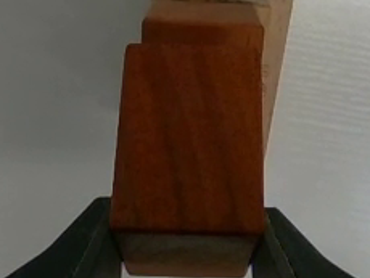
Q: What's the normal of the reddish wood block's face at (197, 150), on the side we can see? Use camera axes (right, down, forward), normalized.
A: (0.05, -0.38, -0.92)
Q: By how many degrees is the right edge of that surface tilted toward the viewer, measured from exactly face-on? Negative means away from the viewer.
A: -4
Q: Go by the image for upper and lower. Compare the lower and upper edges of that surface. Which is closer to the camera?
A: Lower
